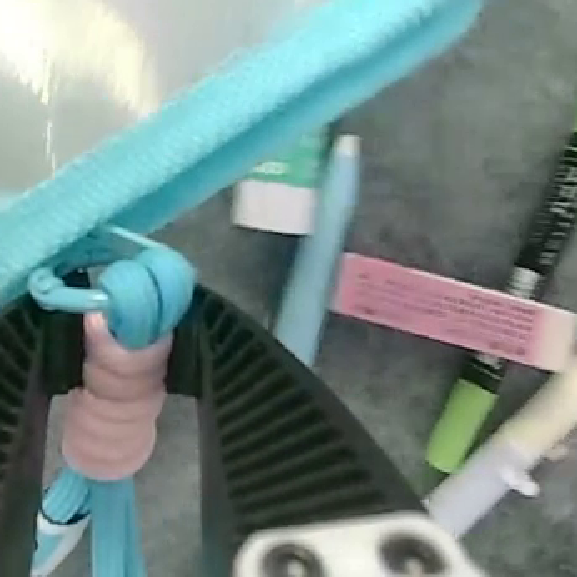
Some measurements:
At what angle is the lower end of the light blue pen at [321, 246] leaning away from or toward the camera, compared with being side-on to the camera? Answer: 0°
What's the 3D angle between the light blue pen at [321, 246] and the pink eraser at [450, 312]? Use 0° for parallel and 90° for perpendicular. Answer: 90°
